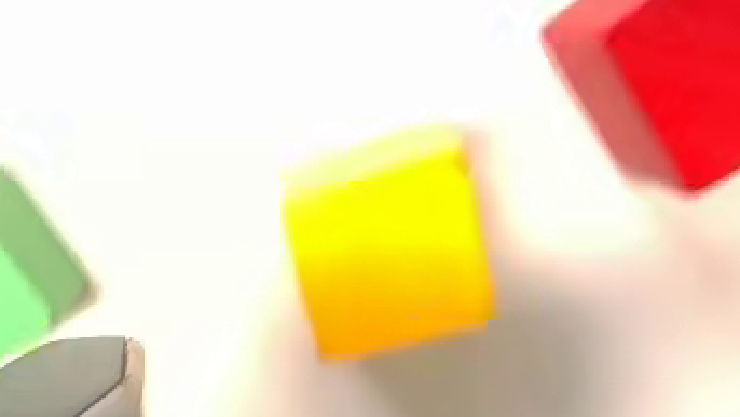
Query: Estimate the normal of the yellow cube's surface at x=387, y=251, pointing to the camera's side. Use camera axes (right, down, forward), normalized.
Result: [0.10, 0.22, -0.97]
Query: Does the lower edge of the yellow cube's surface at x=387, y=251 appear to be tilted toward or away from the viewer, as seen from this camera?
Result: Away
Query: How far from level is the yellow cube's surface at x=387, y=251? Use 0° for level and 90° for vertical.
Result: 1 degree
